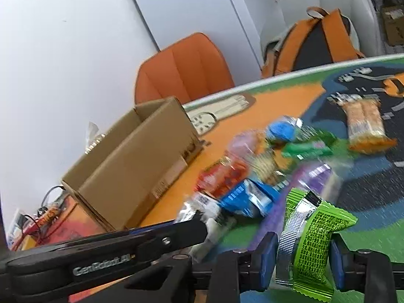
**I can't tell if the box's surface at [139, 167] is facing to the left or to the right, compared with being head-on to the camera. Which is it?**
right

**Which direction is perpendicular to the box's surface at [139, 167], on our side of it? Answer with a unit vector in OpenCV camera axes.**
(0.58, -0.05, -0.82)

